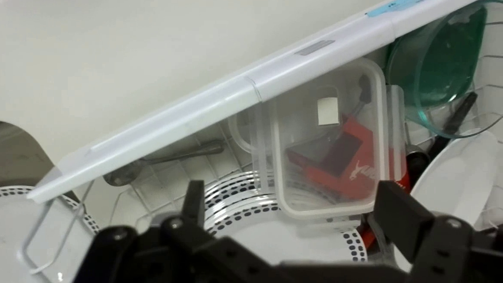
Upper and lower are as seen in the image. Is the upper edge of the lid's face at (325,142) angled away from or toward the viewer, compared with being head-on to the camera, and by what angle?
16° toward.
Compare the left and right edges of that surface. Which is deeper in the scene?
Right.
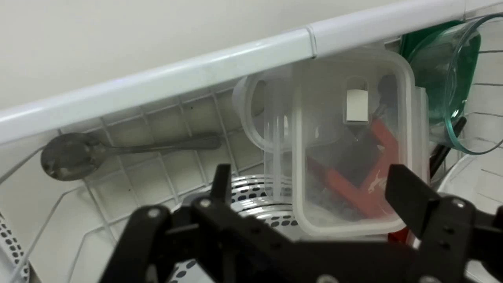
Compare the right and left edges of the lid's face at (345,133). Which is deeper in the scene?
Right.
